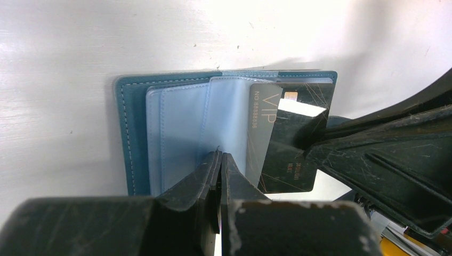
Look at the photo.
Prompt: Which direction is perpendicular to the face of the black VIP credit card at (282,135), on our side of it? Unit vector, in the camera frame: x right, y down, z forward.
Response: x=0.05, y=0.38, z=-0.92

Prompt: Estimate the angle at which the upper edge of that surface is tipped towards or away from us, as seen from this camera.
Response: 25° towards.

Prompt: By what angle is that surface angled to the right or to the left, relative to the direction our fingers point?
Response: 5° right.

